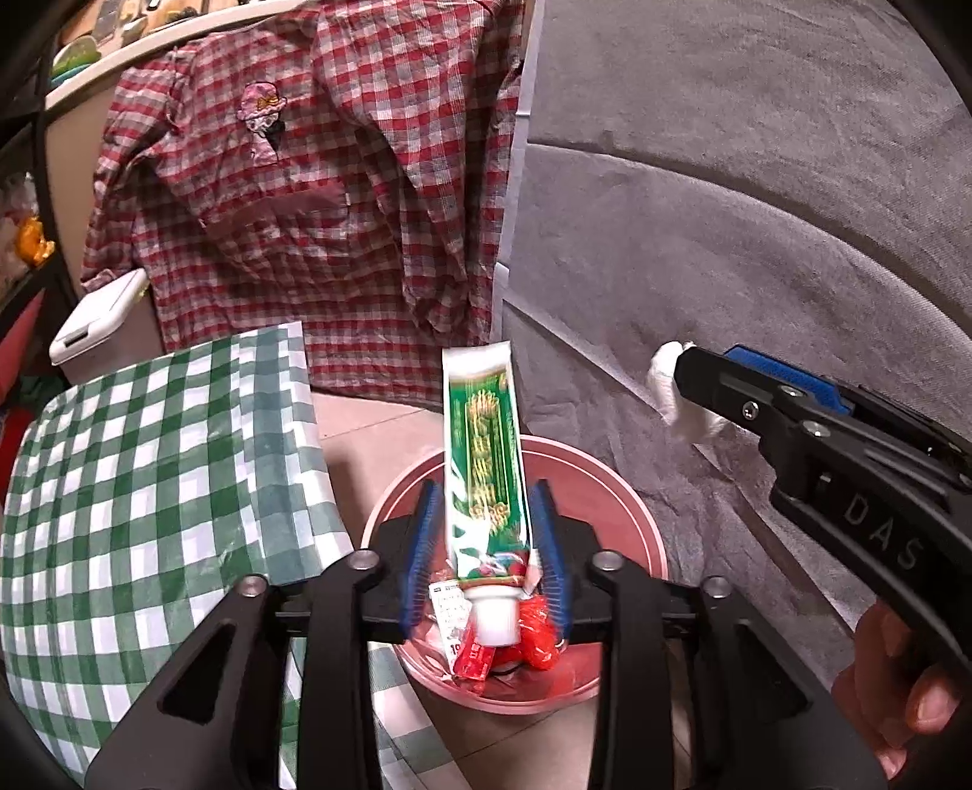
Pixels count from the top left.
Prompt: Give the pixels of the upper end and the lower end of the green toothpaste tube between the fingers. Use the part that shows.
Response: (477, 344) and (495, 646)

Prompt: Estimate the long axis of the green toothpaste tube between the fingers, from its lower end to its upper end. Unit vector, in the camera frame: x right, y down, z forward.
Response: x=-0.06, y=-0.85, z=0.53

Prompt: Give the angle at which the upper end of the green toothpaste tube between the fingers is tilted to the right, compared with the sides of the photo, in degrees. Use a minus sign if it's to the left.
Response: -4

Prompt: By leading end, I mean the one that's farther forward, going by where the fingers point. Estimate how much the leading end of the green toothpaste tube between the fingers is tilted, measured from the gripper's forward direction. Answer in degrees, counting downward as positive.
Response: -43

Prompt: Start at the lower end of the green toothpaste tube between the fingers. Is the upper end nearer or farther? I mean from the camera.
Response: farther

